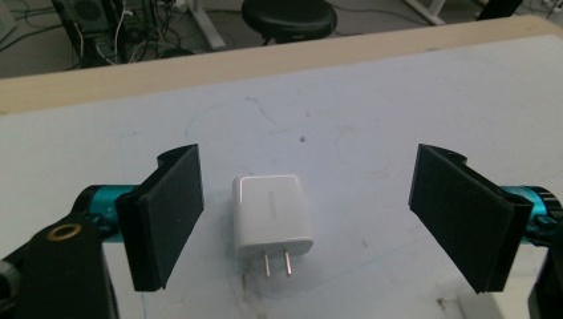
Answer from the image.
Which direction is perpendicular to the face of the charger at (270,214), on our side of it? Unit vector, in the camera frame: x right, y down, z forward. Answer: [0.11, -0.64, -0.76]
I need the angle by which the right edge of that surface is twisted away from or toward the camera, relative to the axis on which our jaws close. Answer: Away from the camera by 6 degrees
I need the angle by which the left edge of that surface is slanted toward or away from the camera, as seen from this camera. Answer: Toward the camera by 5 degrees
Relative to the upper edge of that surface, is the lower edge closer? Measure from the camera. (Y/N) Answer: Y
